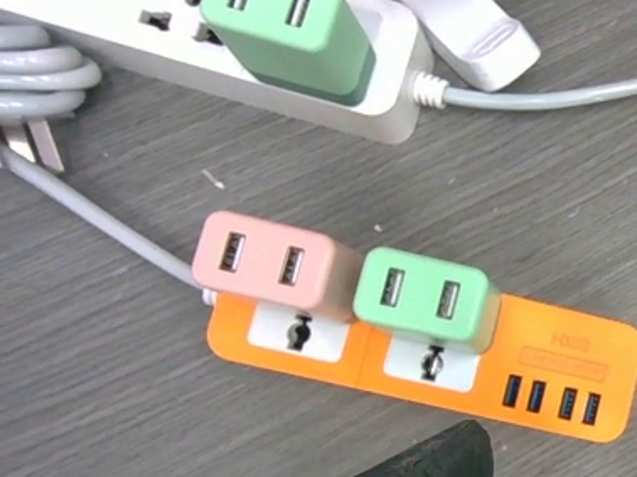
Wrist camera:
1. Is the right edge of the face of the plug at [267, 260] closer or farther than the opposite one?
Closer.
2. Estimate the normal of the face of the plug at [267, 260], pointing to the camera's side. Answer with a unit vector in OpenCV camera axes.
(-0.32, -0.18, -0.93)
